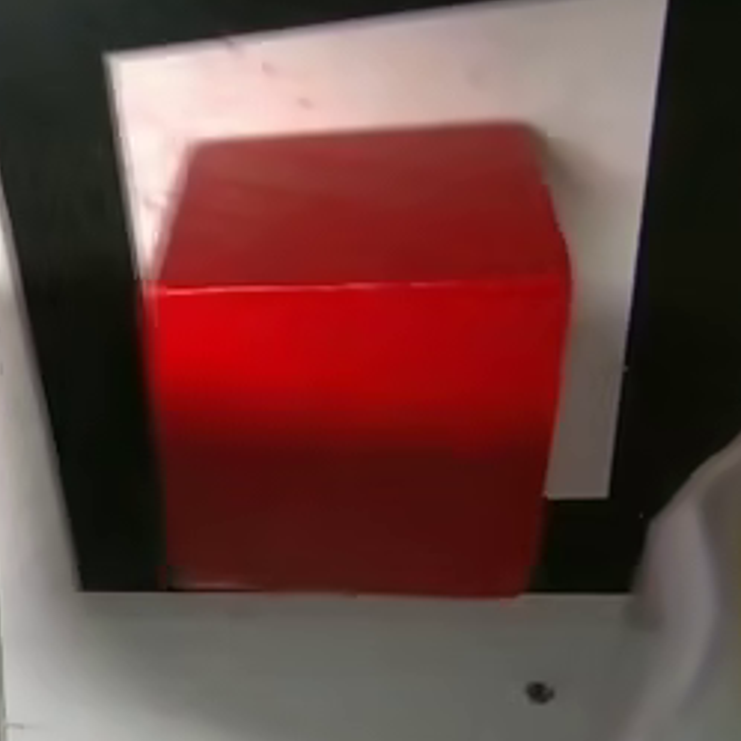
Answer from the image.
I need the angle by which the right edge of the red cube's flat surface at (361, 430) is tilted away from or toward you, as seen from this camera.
toward by 2°
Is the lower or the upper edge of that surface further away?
lower
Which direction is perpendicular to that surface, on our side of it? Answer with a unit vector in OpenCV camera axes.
x=-0.02, y=0.47, z=-0.88
